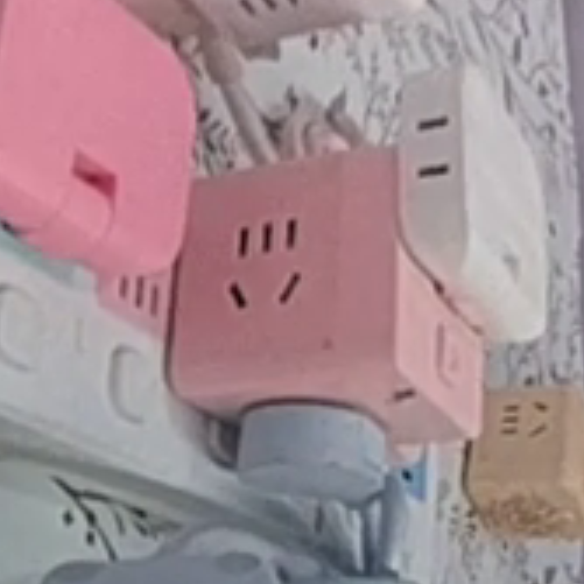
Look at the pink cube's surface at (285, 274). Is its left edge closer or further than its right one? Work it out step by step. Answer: Normal (right, down, forward): [-0.41, -0.34, -0.85]
Result: Further
